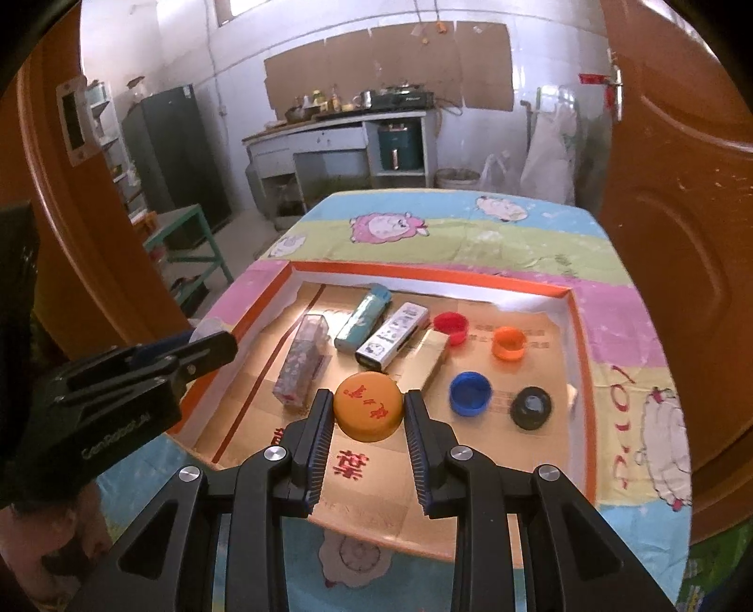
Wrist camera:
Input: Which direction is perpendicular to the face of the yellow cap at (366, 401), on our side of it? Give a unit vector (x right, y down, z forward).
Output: (-0.07, -0.65, -0.76)
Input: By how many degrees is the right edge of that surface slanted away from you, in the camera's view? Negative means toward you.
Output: -6
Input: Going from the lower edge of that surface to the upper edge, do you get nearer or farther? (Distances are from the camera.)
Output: farther
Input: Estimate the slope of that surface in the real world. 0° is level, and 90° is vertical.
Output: 9 degrees
